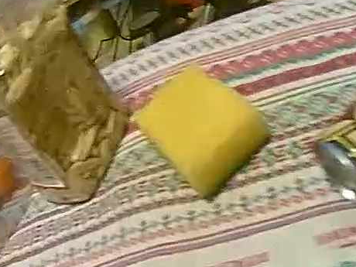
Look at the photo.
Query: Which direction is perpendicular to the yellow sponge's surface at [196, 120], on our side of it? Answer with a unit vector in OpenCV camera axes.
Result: (-0.44, -0.62, -0.65)
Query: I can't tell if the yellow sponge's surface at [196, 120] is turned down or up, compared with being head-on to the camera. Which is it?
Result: Up
